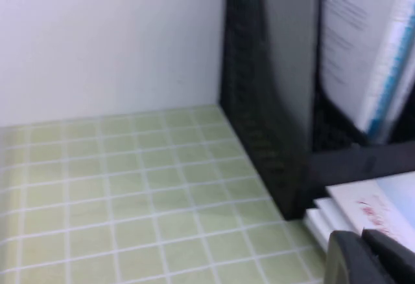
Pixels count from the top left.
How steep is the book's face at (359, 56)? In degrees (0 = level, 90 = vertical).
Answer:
89 deg.
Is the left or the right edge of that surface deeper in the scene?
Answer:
Left.
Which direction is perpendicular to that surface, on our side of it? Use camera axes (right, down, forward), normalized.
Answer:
x=-0.94, y=0.15, z=-0.29
